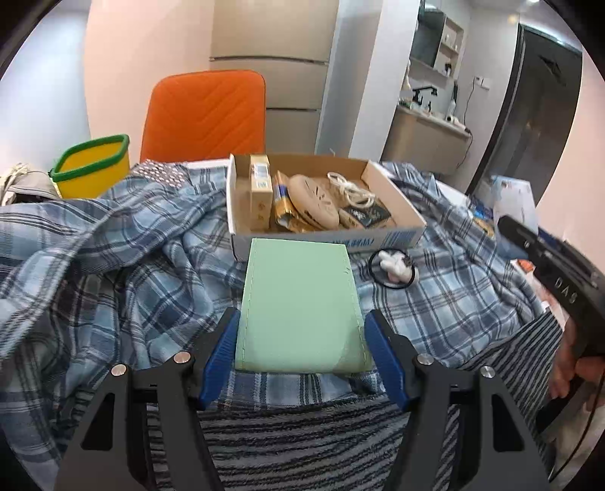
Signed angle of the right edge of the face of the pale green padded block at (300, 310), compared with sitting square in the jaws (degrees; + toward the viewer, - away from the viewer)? -5
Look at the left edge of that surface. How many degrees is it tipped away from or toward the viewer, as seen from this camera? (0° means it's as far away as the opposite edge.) Toward by 6 degrees
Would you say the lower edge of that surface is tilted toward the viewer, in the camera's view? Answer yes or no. Yes
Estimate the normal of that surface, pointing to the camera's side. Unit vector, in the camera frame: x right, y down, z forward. (0.11, -0.71, -0.69)
